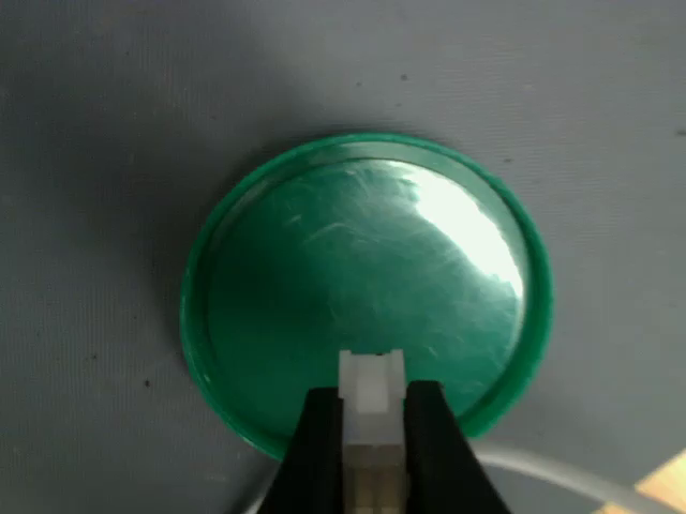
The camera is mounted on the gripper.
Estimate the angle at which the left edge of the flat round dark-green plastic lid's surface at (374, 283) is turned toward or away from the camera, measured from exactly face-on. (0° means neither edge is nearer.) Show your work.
Normal (right, down, forward): x=0.04, y=0.32, z=-0.95
Result: Toward the camera by 5 deg.
